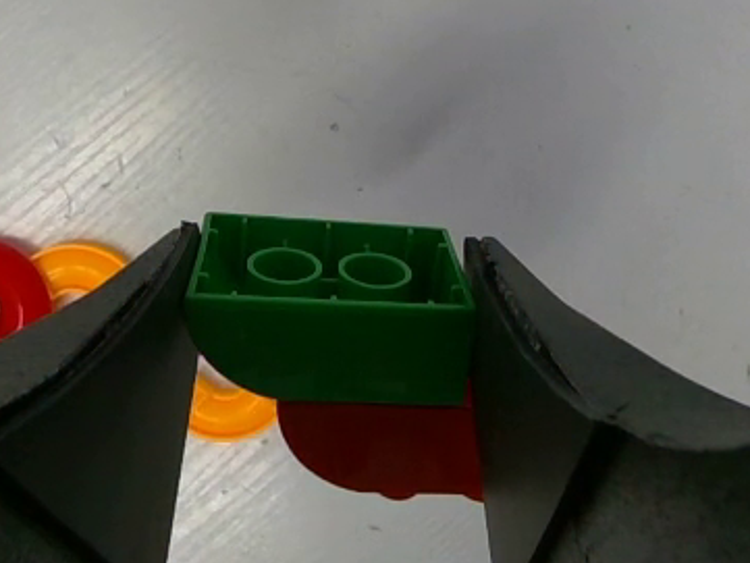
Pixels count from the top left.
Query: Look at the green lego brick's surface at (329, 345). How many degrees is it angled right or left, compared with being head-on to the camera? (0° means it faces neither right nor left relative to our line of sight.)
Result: 2 degrees right
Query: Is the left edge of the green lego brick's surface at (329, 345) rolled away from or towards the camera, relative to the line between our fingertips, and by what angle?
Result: 5 degrees towards
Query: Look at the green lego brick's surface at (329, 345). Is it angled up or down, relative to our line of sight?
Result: down
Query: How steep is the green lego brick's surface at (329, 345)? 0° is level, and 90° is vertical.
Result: 17 degrees
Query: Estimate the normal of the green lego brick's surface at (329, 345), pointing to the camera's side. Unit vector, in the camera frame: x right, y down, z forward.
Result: [0.08, 0.49, -0.87]
